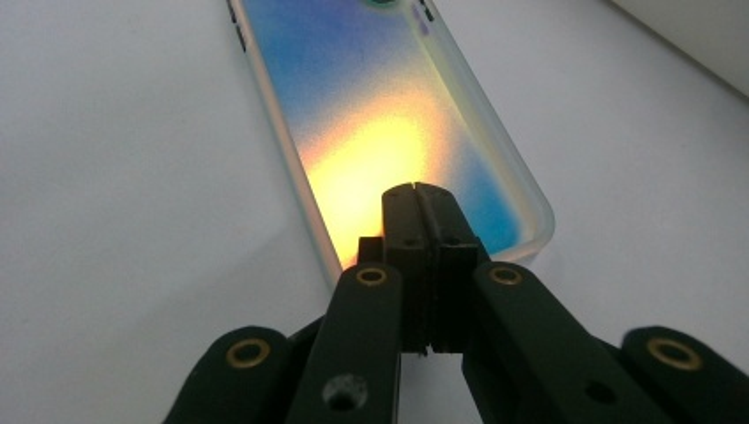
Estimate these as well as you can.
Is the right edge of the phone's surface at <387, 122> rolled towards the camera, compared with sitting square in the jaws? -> No
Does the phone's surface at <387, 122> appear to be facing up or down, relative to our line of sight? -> Up
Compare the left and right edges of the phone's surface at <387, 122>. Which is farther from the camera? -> The right edge
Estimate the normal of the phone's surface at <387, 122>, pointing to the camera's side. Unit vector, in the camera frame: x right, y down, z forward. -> [0.22, -0.41, -0.88]
